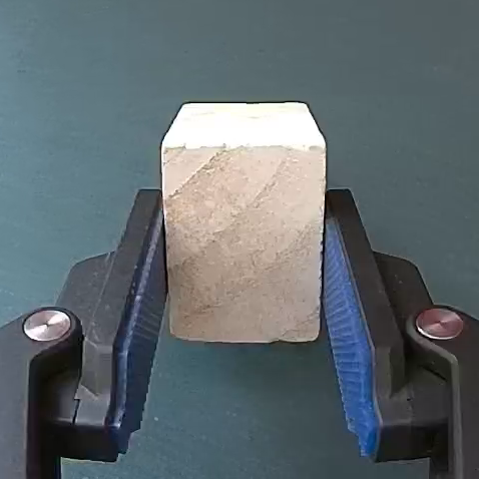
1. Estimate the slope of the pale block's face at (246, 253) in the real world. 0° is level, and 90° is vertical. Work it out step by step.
Normal (right, down, forward): x=-0.02, y=0.41, z=-0.91
Up: x=0.08, y=-0.42, z=-0.90
Result: 49 degrees.
